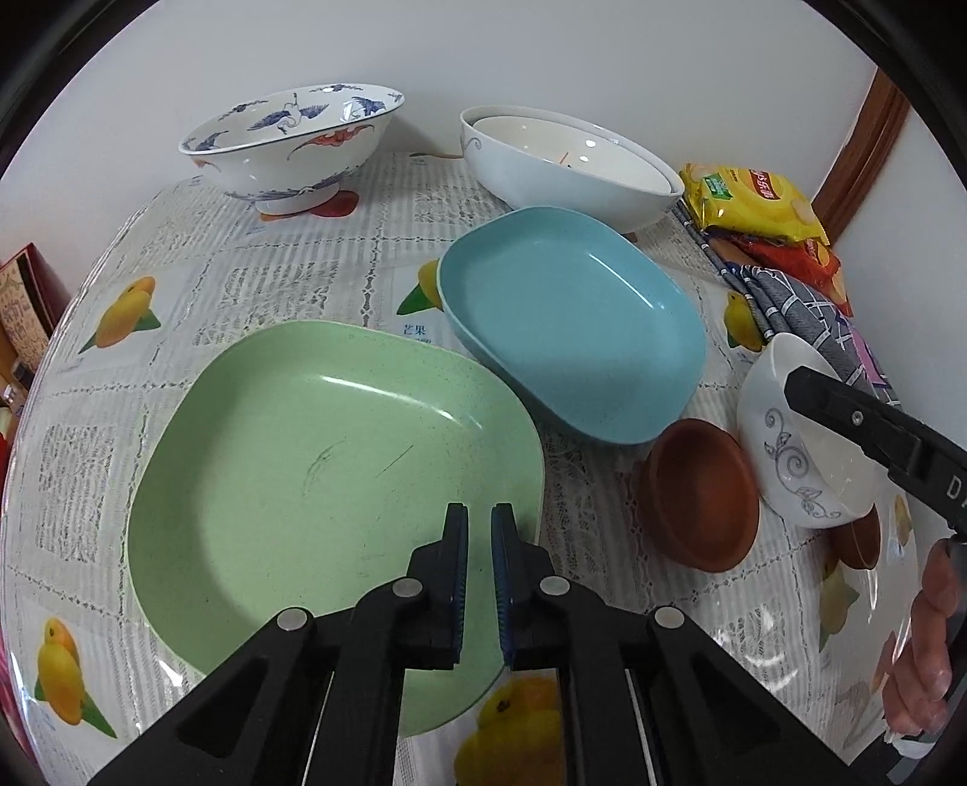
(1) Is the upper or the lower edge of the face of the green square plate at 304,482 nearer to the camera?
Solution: the lower edge
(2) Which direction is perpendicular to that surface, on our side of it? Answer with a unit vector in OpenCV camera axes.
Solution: (0.19, -0.47, -0.86)
